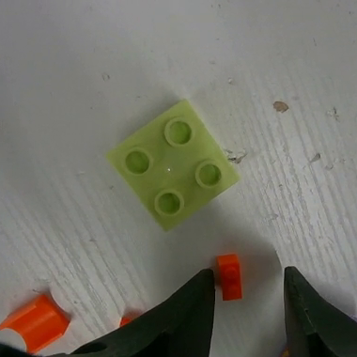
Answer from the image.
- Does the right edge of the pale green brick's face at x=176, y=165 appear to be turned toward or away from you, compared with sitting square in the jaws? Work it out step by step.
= Normal (right, down, forward): (-0.02, 0.14, -0.99)
Line between the fingertips: (0.97, -0.03, -0.22)
Result: away
